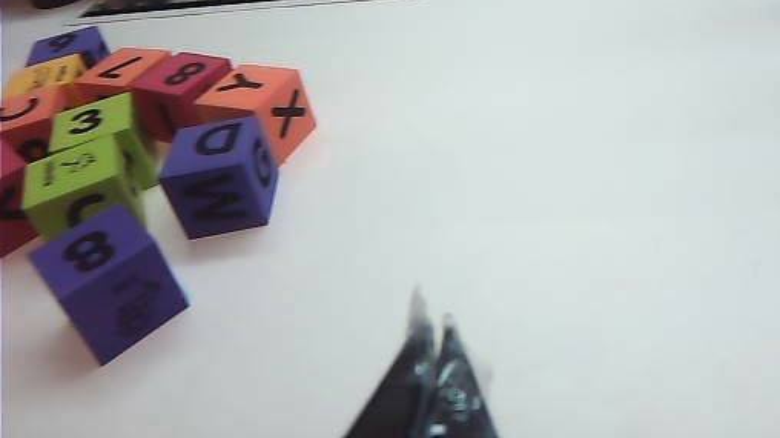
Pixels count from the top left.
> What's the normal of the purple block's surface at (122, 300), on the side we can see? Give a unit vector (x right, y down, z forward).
[0.58, 0.43, -0.69]
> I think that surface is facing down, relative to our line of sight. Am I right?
Yes
